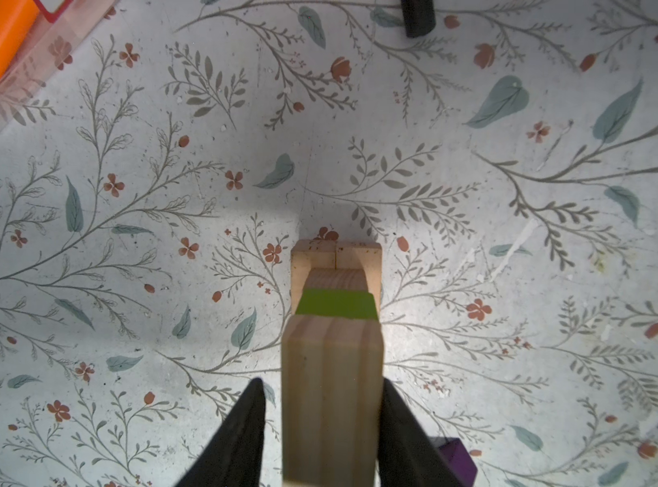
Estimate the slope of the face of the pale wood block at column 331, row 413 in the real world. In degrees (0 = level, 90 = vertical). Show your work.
Normal (right, down, forward): [-0.07, 0.20, -0.98]
Up: [-0.07, 0.21, -0.98]
Result: 1 degree
